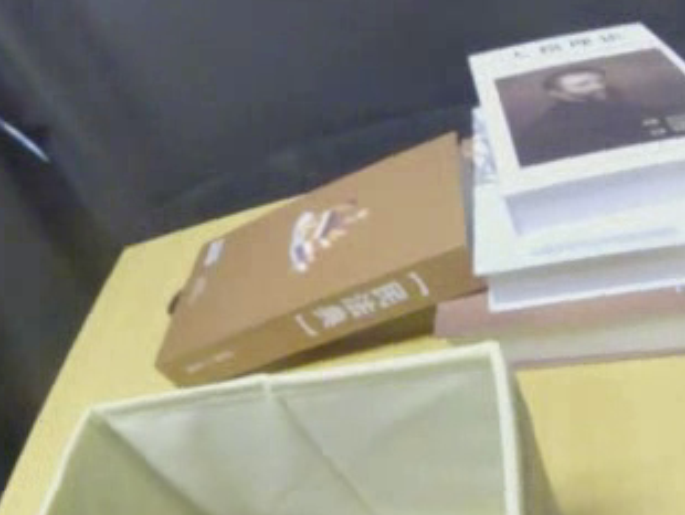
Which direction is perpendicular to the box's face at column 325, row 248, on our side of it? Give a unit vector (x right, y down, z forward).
[-0.55, -0.69, -0.48]
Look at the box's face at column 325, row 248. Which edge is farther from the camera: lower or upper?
the upper edge
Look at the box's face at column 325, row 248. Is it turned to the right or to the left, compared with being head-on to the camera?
to the left
